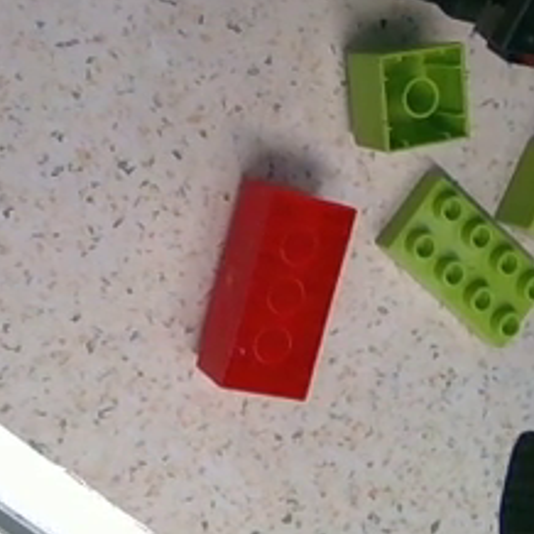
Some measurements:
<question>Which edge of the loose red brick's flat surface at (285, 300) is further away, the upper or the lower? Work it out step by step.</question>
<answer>Normal (right, down, forward): (0.45, 0.24, -0.86)
Result: the lower edge</answer>
